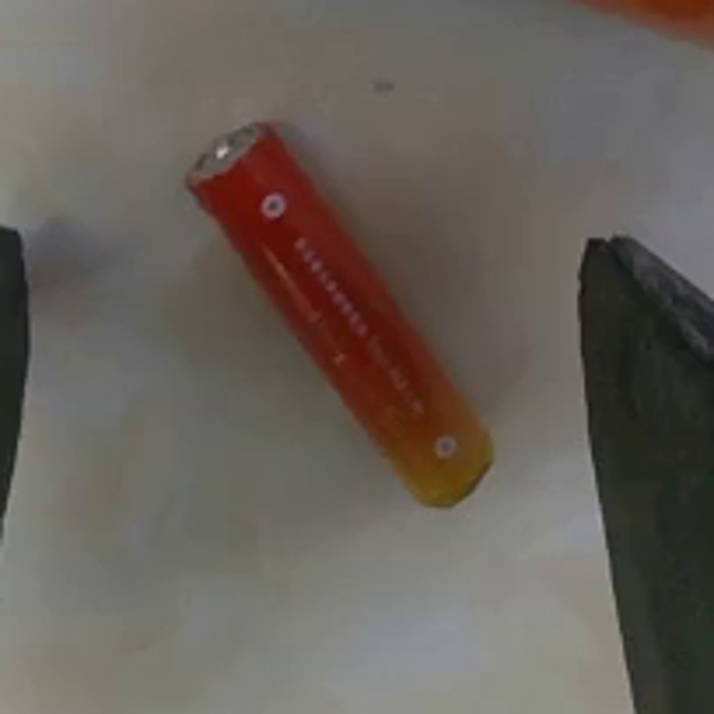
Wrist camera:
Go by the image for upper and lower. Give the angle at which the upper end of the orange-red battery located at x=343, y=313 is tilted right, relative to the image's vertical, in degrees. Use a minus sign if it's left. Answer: -35
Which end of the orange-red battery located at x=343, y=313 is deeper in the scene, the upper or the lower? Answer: the lower end
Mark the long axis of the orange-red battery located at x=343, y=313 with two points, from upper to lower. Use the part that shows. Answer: x=220, y=140 and x=470, y=492
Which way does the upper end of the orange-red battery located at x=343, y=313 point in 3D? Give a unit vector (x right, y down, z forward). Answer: (-0.55, -0.76, -0.35)
